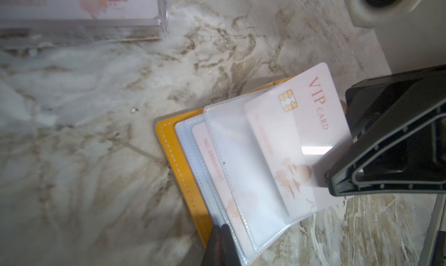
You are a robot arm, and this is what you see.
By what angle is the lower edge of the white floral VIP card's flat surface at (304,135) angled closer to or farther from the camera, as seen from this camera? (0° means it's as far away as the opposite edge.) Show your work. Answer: Normal (right, down, forward): x=0.05, y=0.04, z=-1.00
Result: 4° farther
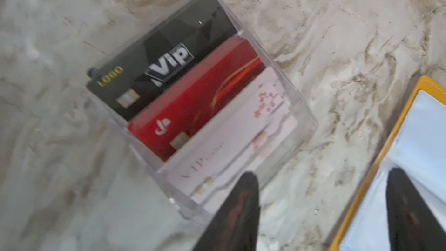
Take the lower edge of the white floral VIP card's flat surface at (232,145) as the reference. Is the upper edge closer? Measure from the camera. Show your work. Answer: Normal (right, down, forward): x=0.29, y=0.42, z=-0.86
Result: Yes
